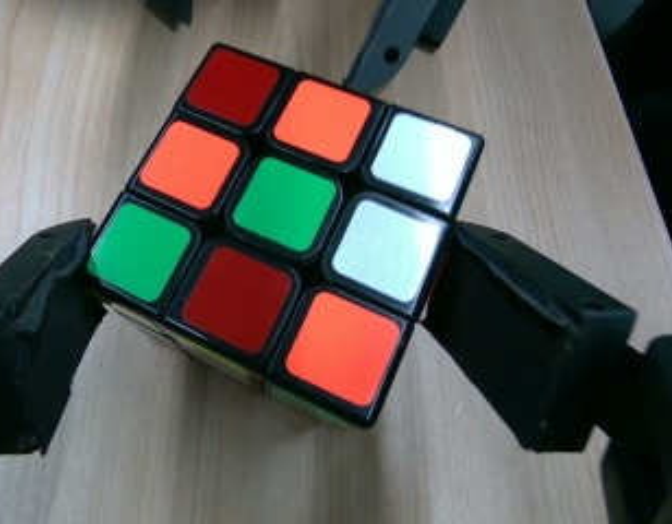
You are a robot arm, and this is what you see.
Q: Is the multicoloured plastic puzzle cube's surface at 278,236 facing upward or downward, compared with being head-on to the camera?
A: Up.
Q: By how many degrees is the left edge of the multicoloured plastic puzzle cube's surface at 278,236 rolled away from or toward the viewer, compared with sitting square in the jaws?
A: 4 degrees away.
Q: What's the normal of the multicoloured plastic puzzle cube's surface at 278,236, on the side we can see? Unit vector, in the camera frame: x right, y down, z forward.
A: x=0.13, y=-0.32, z=-0.94
